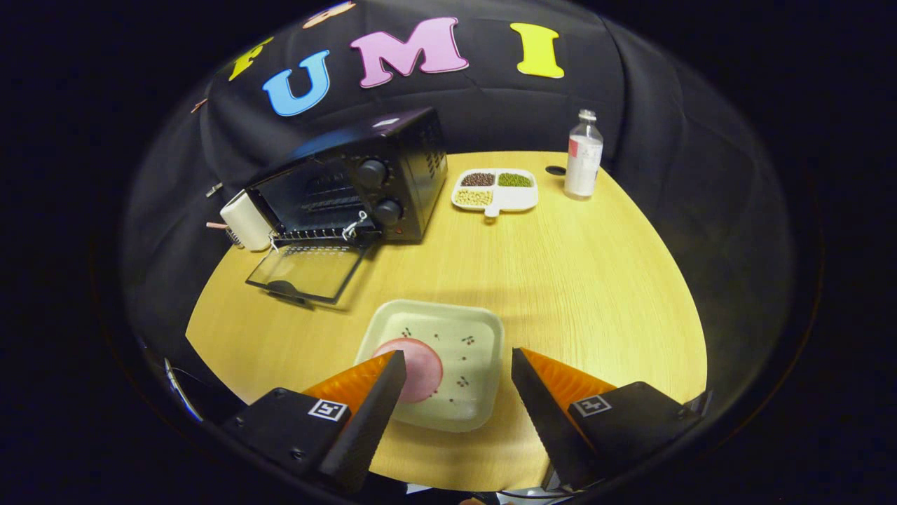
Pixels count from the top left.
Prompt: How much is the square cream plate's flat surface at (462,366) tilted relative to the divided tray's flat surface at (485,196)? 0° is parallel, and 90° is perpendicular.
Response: 1°.

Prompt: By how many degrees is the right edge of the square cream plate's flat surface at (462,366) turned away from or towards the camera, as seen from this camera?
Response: 7° towards the camera.

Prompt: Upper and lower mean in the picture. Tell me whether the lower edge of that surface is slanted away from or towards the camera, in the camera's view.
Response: Towards the camera.

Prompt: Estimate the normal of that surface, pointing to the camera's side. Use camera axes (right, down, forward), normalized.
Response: x=-0.17, y=-0.67, z=-0.72

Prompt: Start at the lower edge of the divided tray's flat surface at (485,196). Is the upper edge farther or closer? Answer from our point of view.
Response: Farther.

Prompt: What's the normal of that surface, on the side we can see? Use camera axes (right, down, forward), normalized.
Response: x=-0.16, y=-0.67, z=-0.73

